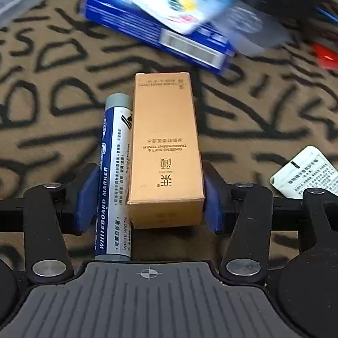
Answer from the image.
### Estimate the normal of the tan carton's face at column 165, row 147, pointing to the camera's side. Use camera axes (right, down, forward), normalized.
(-0.03, -0.53, -0.85)

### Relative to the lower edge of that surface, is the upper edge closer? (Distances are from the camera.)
nope

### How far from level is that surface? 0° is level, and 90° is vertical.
9 degrees

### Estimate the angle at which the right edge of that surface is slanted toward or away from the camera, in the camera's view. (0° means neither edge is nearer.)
3 degrees toward

